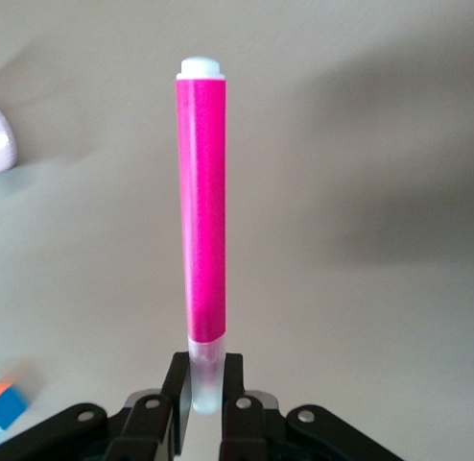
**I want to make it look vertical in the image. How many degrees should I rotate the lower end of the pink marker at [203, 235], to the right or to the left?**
turn it to the left by 1 degree

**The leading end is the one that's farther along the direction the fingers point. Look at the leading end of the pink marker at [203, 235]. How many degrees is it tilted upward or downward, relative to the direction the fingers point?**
downward by 74 degrees

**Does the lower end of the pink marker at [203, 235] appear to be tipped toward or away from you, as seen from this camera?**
away from me

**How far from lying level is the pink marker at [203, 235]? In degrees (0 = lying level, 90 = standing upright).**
11 degrees

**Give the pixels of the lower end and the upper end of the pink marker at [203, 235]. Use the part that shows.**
[207, 413] and [199, 57]

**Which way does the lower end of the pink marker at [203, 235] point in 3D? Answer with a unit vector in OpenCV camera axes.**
(-0.01, 0.94, 0.35)

